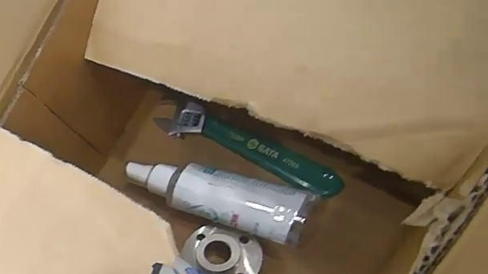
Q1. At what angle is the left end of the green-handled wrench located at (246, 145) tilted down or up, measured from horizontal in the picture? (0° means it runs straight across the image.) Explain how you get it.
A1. Ends: left (162, 107); right (340, 191)
Result: Up by 25 degrees.

